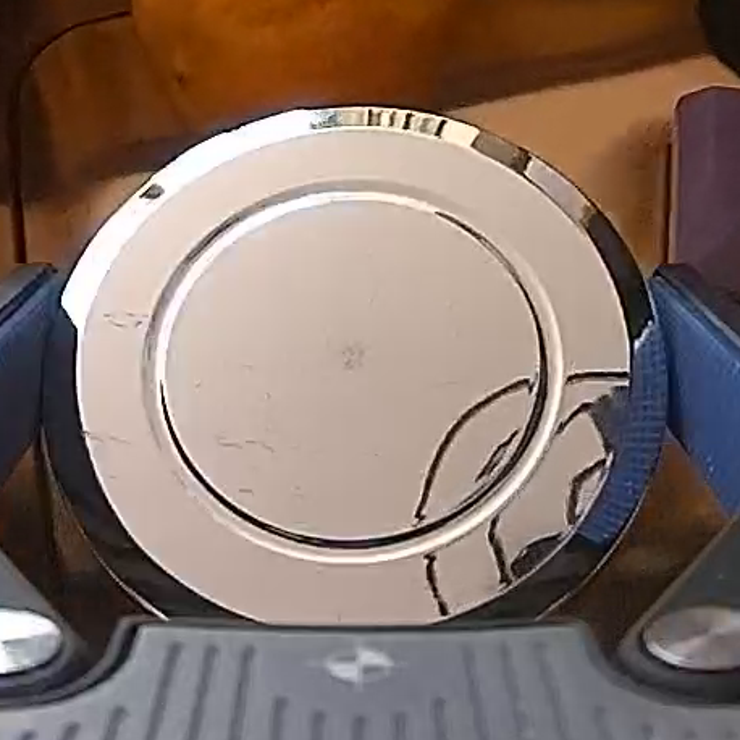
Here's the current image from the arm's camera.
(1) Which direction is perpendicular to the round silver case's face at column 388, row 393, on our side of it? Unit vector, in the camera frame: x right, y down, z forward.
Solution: [-0.03, -0.31, -0.95]
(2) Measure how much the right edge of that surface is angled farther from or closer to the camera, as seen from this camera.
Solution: 1 degree closer
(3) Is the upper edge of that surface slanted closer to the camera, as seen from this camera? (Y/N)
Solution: N
